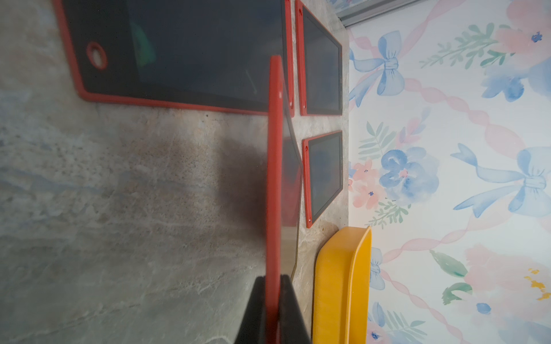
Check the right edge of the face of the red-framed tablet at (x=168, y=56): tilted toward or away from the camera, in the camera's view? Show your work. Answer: Normal (right, down, forward): (0.83, 0.04, -0.56)
Result: away from the camera
